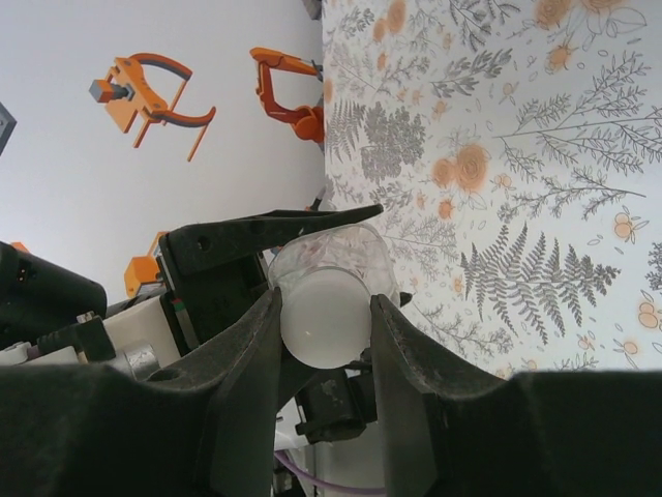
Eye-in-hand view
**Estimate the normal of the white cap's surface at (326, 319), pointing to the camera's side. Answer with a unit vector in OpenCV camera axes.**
(-0.04, 0.25, -0.97)

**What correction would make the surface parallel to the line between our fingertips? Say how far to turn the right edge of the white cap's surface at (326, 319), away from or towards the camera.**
turn it 2° away from the camera

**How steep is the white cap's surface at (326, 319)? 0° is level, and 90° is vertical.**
64°

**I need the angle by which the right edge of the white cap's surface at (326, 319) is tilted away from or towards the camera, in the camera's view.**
3° towards the camera

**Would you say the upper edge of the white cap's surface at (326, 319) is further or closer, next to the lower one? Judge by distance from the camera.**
closer

